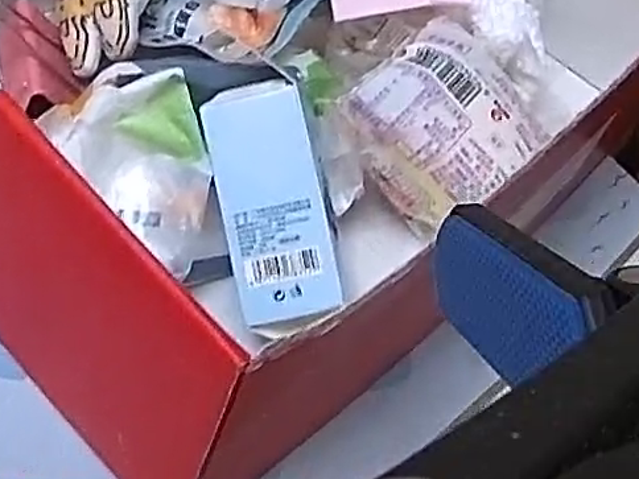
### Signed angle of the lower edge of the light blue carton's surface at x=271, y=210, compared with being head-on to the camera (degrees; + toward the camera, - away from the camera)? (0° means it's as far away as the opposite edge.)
-4

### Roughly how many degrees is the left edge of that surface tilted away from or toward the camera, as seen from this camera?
5 degrees away from the camera

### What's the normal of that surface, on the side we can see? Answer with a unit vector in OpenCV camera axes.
[-0.03, 0.10, -0.99]

